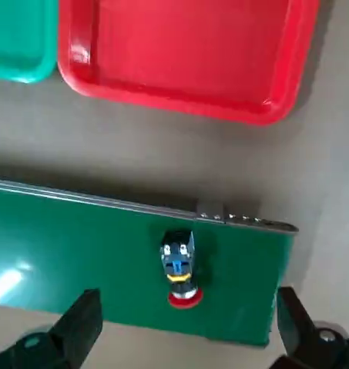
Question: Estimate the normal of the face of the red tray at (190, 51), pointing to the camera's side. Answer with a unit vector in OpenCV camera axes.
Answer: (-0.15, 0.26, -0.96)

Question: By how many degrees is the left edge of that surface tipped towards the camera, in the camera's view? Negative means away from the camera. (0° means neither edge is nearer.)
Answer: -5

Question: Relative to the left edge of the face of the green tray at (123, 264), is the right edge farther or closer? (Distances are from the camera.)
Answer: closer

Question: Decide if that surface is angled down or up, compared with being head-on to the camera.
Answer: down

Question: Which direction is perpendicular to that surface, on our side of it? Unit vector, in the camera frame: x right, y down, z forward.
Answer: (-0.13, 0.24, -0.96)

